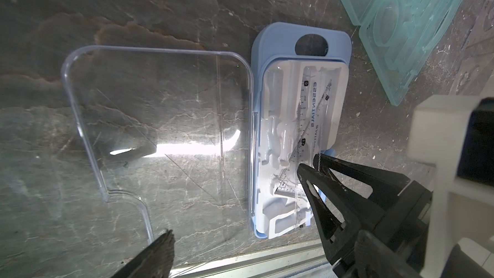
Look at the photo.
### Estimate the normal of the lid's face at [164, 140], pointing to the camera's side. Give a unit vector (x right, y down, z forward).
(0.44, 0.36, -0.82)

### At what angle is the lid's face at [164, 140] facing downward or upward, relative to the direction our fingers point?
upward by 1°

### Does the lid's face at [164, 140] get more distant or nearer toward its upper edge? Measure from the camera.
nearer

